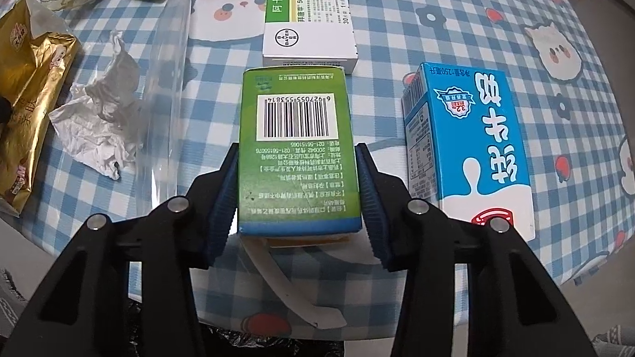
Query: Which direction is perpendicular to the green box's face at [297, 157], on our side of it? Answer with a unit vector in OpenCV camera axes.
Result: (0.08, -0.21, -0.97)
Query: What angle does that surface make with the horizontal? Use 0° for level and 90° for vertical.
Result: 0 deg
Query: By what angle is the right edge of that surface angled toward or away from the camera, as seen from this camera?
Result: 1 deg away
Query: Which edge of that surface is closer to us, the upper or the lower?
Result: Lower
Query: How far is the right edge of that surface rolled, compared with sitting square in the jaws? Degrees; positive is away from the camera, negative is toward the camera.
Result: 2
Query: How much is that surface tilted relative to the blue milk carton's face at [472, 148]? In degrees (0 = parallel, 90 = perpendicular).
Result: 1 deg
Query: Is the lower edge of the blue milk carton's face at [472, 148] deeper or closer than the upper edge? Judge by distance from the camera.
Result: Closer
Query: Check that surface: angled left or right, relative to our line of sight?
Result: Right
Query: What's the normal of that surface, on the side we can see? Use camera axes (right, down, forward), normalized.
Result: (0.10, -0.19, -0.98)
